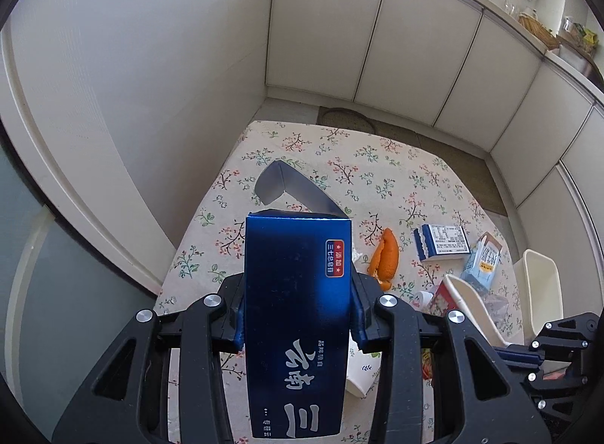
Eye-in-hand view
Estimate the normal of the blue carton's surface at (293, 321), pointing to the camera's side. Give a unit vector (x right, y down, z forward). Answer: x=0.09, y=-0.07, z=-0.99
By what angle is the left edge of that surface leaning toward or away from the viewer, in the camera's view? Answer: 4 deg toward
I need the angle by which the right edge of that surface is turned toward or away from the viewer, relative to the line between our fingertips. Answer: 5 deg away
